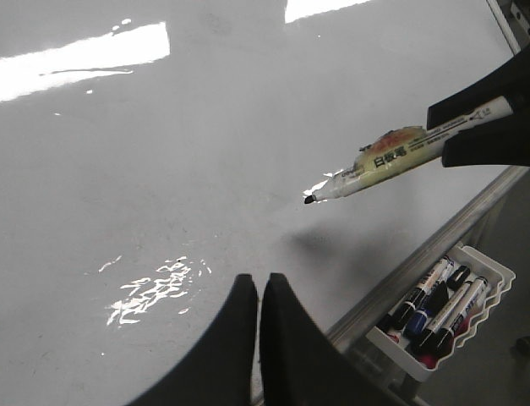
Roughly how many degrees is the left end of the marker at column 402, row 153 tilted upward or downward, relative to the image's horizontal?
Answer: Downward by 27 degrees
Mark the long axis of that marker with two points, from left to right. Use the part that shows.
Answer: column 304, row 202 and column 519, row 94
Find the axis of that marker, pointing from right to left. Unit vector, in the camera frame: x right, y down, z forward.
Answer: x=-0.83, y=0.43, z=0.36
